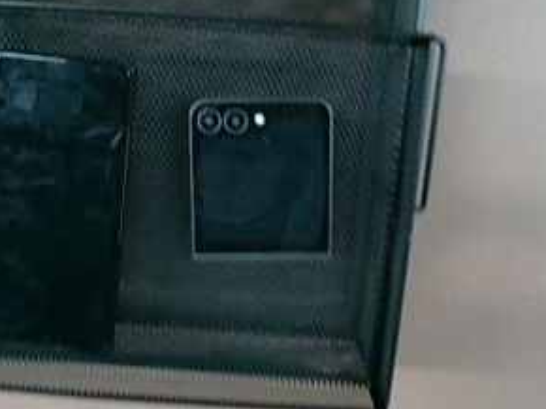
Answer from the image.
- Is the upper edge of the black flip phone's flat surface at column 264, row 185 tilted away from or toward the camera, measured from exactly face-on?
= toward
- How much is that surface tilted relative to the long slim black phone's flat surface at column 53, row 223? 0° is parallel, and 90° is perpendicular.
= 3 degrees
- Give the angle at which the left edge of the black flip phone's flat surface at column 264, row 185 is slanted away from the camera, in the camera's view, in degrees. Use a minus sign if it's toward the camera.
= 0
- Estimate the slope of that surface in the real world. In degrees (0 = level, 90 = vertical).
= 1 degree
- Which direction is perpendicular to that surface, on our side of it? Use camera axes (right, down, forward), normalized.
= x=0.02, y=0.21, z=-0.98
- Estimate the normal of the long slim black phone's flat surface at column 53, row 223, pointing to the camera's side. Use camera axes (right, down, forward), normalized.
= x=0.00, y=0.25, z=-0.97
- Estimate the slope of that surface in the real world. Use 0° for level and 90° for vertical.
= 3 degrees
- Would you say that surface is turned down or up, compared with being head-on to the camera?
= down
